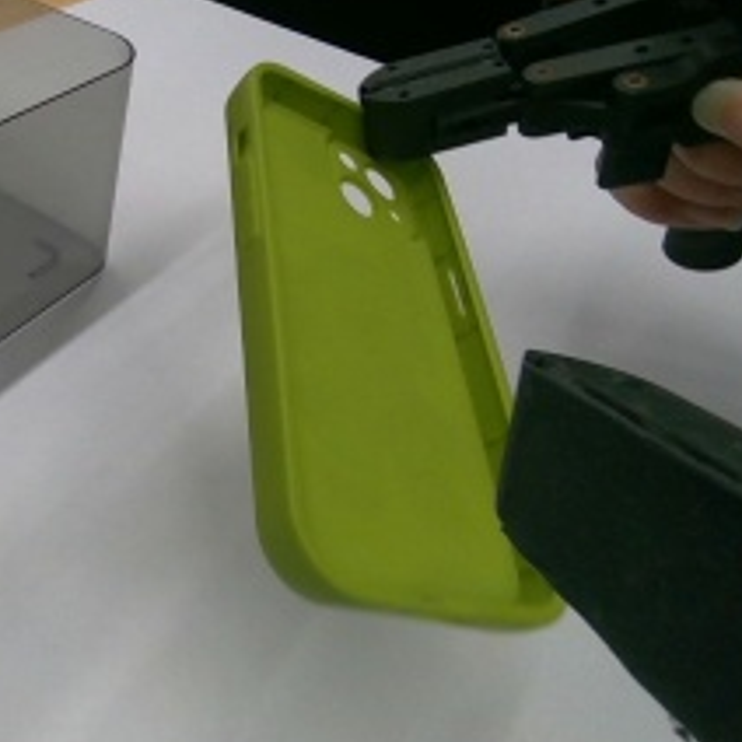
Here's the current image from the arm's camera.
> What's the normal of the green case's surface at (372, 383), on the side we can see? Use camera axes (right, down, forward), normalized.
x=0.67, y=-0.46, z=-0.59
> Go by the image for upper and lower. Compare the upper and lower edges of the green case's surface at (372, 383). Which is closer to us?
the lower edge
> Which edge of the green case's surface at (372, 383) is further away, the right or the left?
the right edge
